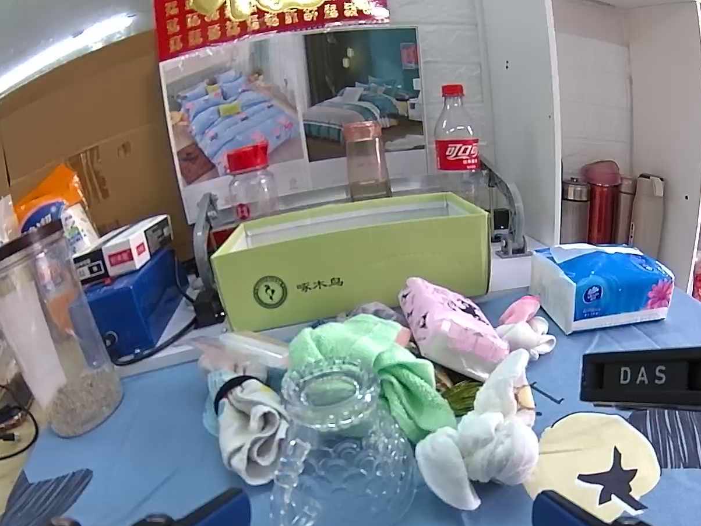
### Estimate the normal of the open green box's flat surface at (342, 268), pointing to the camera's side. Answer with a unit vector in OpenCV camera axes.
(0.05, 0.28, -0.96)

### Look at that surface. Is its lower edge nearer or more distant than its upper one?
more distant

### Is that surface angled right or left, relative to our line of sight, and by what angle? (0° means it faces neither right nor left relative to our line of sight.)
2 degrees right

